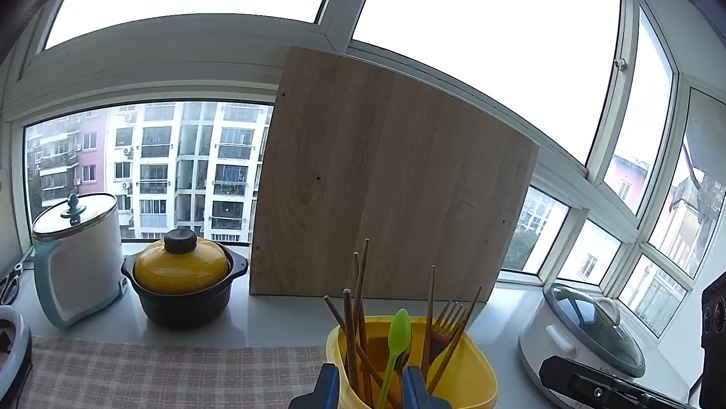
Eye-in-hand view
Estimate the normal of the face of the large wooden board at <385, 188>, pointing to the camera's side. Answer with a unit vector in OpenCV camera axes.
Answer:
(0.33, 0.21, -0.92)
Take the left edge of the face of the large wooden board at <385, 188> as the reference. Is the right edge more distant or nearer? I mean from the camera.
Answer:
More distant.
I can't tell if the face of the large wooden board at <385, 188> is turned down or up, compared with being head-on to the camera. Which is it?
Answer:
Down.
